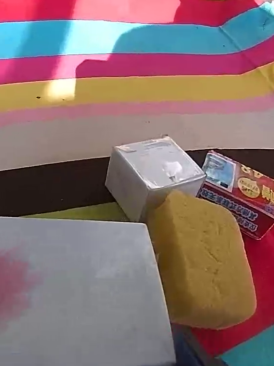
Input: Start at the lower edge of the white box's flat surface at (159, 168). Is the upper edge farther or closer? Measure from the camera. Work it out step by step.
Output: Normal (right, down, forward): [0.23, -0.69, -0.68]
Result: farther
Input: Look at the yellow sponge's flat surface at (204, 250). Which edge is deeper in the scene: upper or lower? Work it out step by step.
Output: Normal (right, down, forward): [0.35, -0.69, -0.63]
Result: the upper edge
